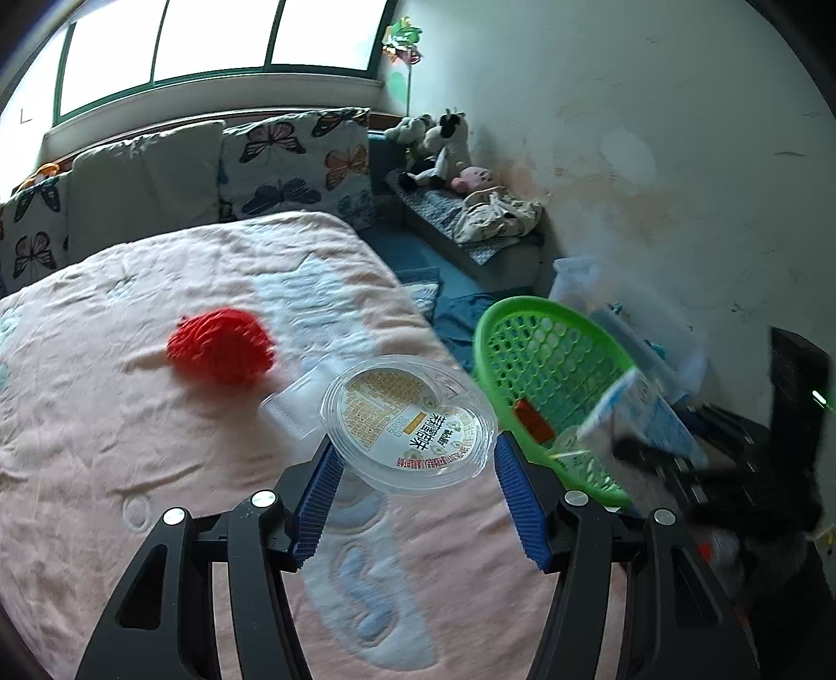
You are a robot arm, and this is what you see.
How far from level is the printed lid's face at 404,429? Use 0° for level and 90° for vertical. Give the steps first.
Normal (right, down, forward): (0.19, -0.77, -0.61)
Up: (0.23, -0.72, -0.65)
Result: 4°
